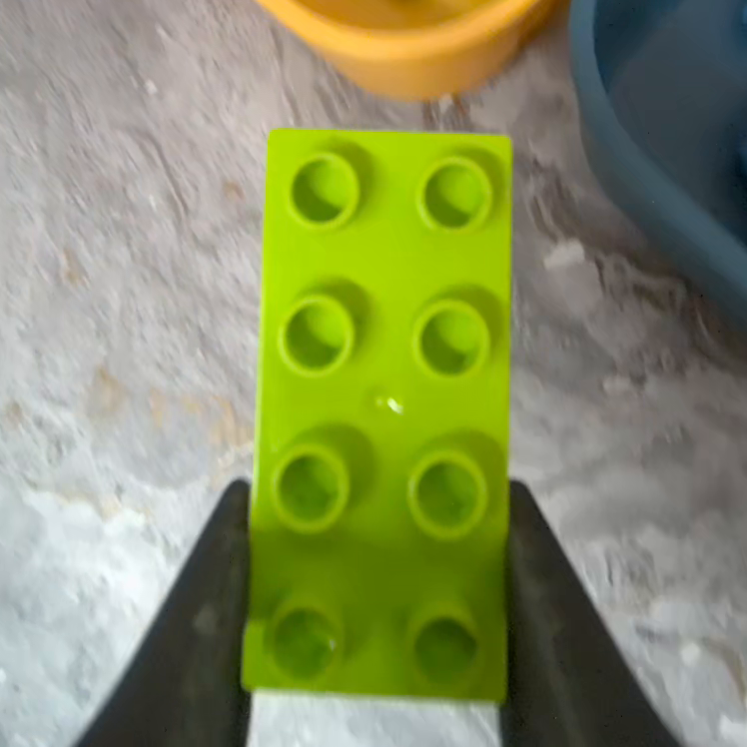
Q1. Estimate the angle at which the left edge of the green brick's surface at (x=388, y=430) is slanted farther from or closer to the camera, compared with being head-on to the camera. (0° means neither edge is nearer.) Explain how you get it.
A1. Normal (right, down, forward): x=-0.02, y=0.18, z=-0.98
Result: 0 degrees

